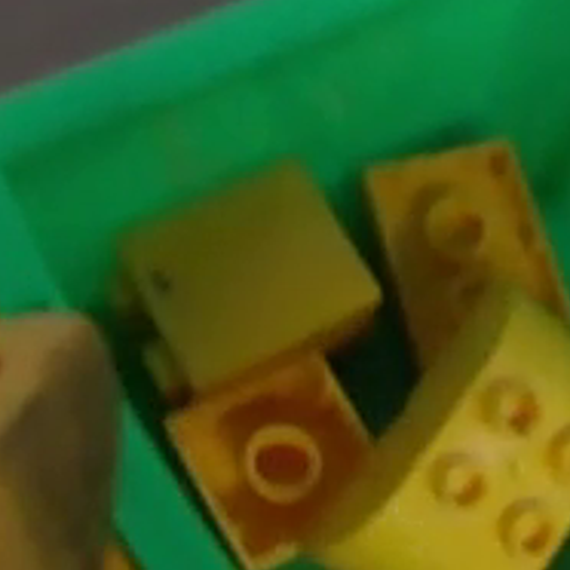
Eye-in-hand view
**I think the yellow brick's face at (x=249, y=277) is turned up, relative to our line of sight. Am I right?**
yes

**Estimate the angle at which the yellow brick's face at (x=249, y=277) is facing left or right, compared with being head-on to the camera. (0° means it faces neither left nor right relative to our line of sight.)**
1° right

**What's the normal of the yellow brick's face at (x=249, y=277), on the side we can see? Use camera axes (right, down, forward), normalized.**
x=0.04, y=-0.27, z=-0.96

